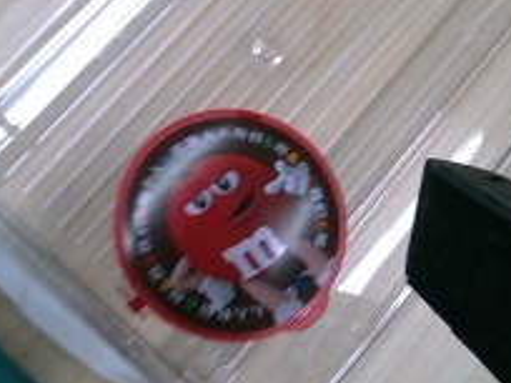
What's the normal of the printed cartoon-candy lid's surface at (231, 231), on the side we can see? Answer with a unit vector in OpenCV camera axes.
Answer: x=0.16, y=-0.19, z=-0.97
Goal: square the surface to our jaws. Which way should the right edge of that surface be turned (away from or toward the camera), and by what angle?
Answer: Turn it 1 degree away from the camera
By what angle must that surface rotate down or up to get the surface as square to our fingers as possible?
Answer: Turn it 29 degrees down
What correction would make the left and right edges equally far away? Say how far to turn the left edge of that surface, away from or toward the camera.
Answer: Turn it 7 degrees away from the camera
